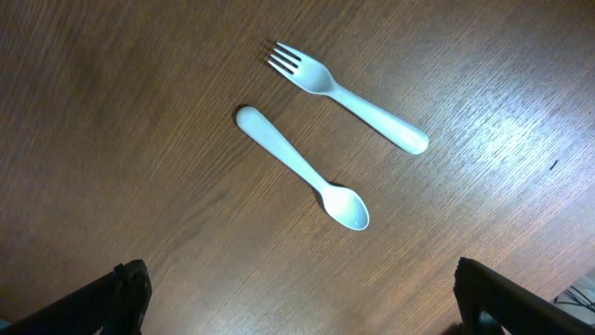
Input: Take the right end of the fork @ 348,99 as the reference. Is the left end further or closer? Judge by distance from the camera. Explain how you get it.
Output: Ends: left 272,51; right 425,148
Axis, right to left (right, down, forward): x=-0.86, y=-0.48, z=-0.19
Result: closer
